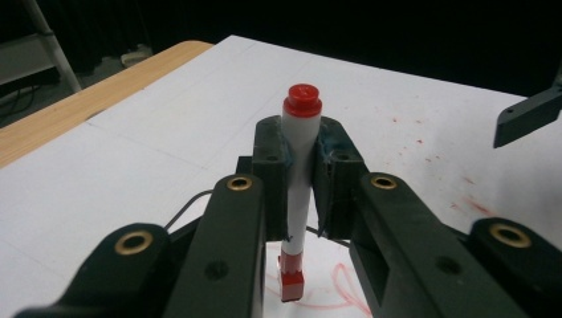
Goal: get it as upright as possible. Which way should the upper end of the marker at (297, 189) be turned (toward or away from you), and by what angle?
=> turn it toward me by 15 degrees
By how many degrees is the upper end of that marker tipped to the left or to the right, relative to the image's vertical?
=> to the right by 4 degrees
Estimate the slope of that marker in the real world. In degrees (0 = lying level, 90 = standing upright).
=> 75 degrees
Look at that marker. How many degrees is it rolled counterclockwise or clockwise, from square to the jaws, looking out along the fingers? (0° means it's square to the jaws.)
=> clockwise by 2 degrees
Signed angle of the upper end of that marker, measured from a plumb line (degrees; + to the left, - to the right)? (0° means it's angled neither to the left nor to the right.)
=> 1
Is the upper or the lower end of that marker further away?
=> the lower end
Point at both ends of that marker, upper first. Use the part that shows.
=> (305, 84) and (289, 301)
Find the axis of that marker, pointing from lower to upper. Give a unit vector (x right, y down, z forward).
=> x=0.03, y=-0.88, z=-0.47
